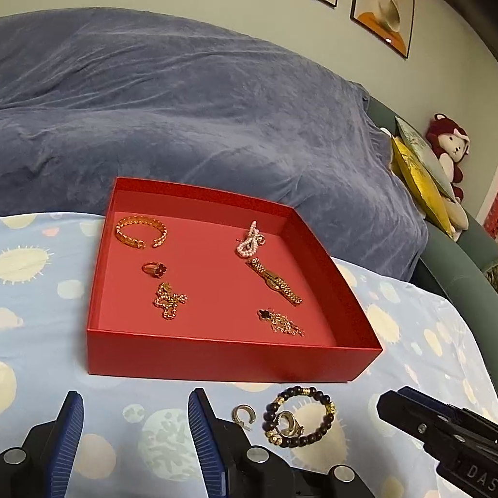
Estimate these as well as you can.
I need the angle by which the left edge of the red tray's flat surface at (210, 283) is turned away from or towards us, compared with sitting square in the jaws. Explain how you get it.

Normal (right, down, forward): x=0.35, y=-0.80, z=-0.50
Line between the fingertips: x=0.93, y=0.06, z=0.37
Result: Towards by 5°.

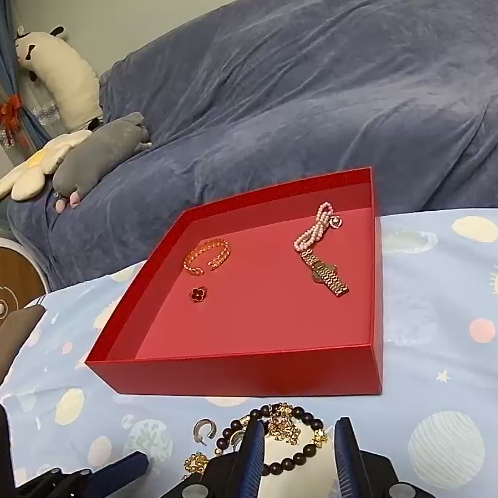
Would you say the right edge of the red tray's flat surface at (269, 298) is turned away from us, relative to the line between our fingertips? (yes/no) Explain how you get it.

Normal (right, down, forward): x=-0.39, y=-0.78, z=-0.49
Line between the fingertips: x=0.99, y=-0.02, z=-0.14
Result: No.

